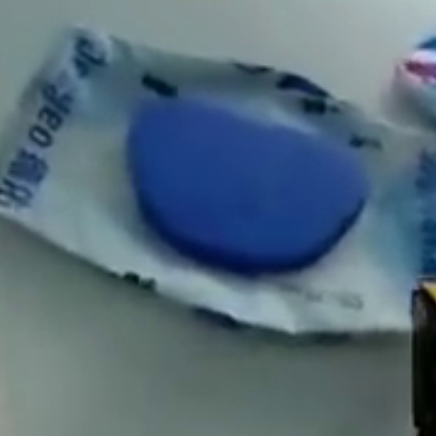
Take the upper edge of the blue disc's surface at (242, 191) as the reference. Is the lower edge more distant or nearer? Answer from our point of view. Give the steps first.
Normal (right, down, forward): x=0.14, y=-0.42, z=-0.90
Result: Nearer
